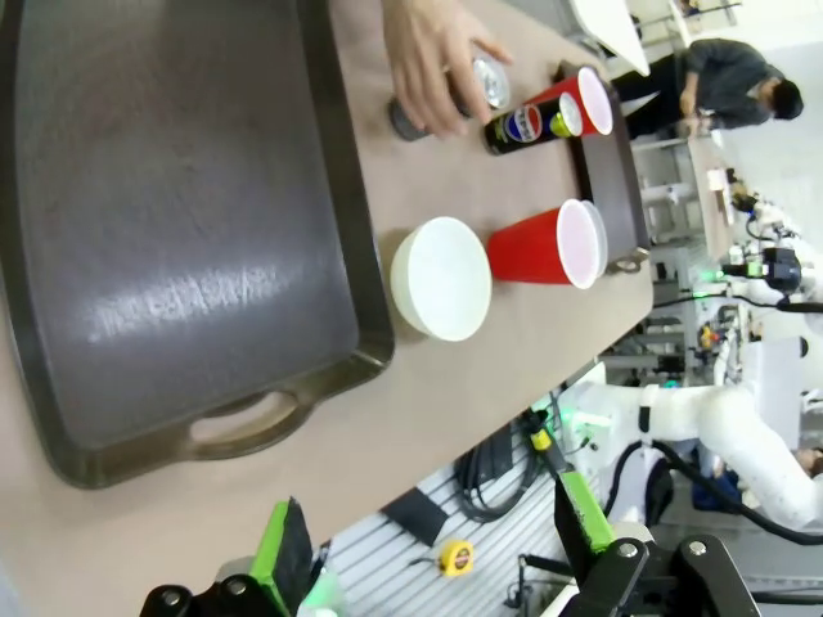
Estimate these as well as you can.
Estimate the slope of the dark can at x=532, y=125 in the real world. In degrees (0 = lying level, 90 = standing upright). 90 degrees
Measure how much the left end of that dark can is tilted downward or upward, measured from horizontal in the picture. Downward by 17 degrees
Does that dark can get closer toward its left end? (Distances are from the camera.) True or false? False
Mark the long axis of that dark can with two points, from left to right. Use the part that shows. x=485, y=140 and x=580, y=111
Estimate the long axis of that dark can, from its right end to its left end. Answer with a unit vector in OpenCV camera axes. (-0.71, 0.05, 0.71)
